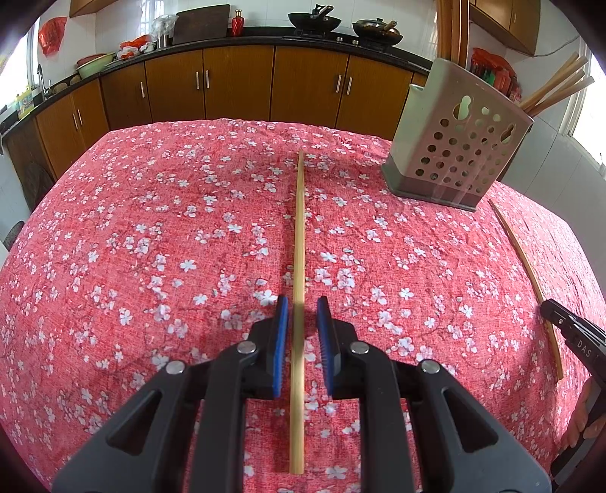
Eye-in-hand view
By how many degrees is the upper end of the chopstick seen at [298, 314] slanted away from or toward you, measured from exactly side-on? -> Away from me by 38 deg.
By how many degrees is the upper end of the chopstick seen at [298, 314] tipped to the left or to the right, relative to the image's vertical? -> To the right by 1 deg.
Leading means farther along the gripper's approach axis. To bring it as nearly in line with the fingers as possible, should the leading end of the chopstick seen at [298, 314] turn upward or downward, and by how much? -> Turn it downward by 36 deg.
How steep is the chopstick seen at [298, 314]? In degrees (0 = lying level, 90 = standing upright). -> 0 deg.
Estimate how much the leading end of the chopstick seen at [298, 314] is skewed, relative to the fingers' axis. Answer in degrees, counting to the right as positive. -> 1
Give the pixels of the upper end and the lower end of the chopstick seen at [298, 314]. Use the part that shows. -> [301, 150] and [296, 474]
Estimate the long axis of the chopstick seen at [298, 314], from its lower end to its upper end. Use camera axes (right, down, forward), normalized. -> [0.01, -0.78, 0.63]
